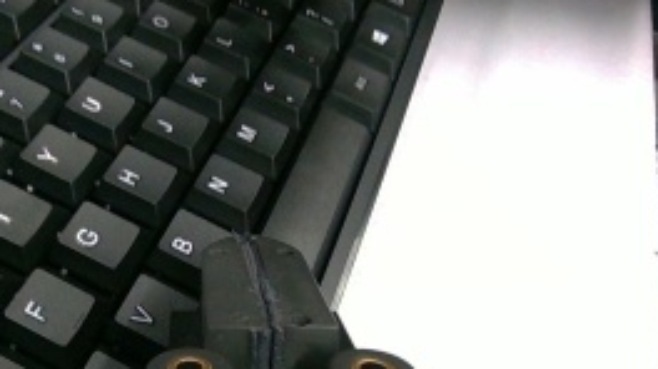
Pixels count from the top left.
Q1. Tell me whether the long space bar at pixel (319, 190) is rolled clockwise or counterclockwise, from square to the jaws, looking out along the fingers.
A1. clockwise

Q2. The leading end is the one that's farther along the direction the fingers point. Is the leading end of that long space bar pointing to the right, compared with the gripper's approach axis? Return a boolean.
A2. true

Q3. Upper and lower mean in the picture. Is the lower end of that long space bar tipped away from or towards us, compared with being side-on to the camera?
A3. towards us

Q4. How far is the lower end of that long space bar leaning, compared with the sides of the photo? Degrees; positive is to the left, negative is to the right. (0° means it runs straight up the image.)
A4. 22

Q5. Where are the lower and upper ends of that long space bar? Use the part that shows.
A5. (289, 263) and (351, 114)

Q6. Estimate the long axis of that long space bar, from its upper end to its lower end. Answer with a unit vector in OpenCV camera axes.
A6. (-0.27, 0.71, -0.65)

